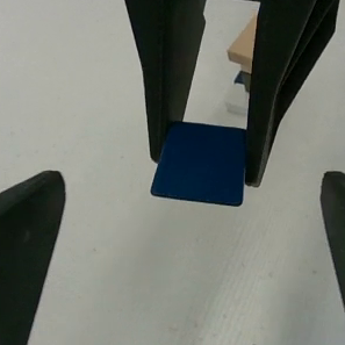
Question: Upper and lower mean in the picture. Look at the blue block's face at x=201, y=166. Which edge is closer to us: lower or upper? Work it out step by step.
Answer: Normal (right, down, forward): [0.02, -0.64, -0.77]
Result: The lower edge

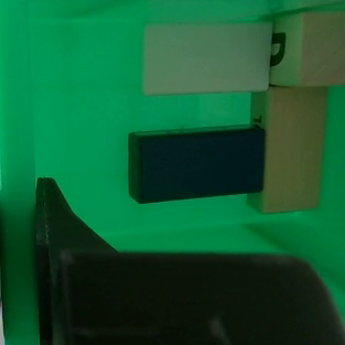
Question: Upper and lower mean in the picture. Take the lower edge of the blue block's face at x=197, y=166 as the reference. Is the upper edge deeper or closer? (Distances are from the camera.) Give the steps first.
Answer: Normal (right, down, forward): [0.30, 0.25, -0.92]
Result: Closer

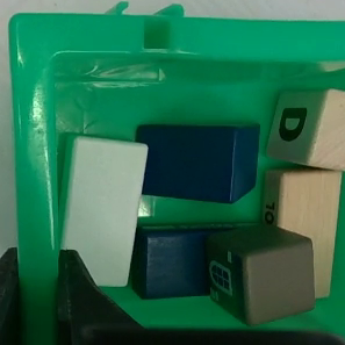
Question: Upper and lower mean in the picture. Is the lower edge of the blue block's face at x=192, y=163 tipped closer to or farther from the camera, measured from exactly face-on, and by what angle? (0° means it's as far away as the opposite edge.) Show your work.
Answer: Normal (right, down, forward): [-0.47, 0.10, -0.88]
Result: Farther from the camera by 6°

